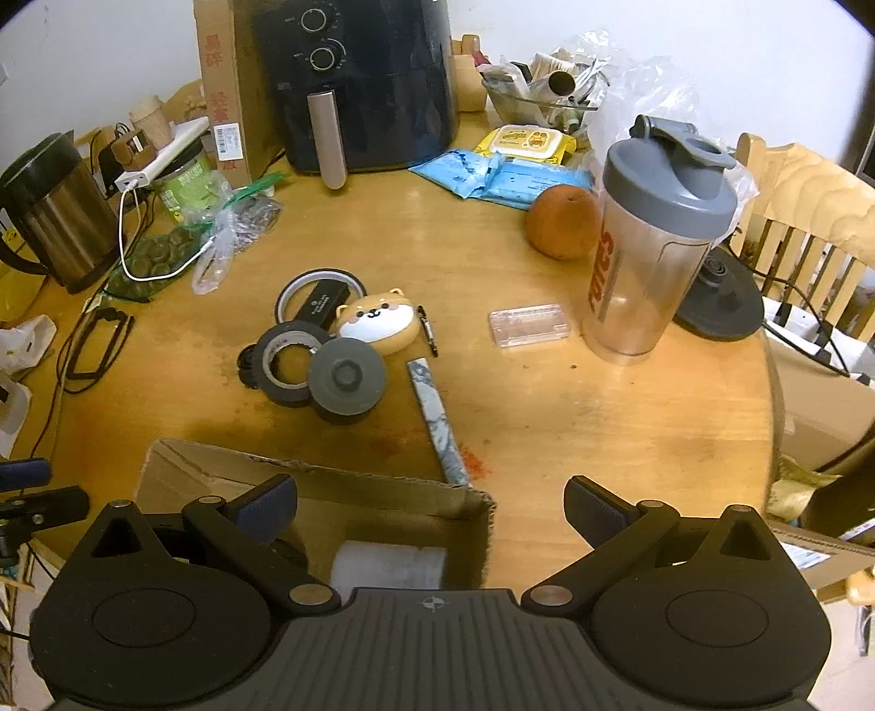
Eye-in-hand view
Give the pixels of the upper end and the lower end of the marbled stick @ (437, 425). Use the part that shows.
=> (414, 359) and (461, 489)
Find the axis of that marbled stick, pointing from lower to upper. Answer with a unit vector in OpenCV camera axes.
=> (-0.31, -0.77, 0.56)
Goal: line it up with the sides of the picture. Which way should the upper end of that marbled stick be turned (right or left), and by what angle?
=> Turn it right by 20 degrees
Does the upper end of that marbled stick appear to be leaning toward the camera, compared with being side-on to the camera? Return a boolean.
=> False
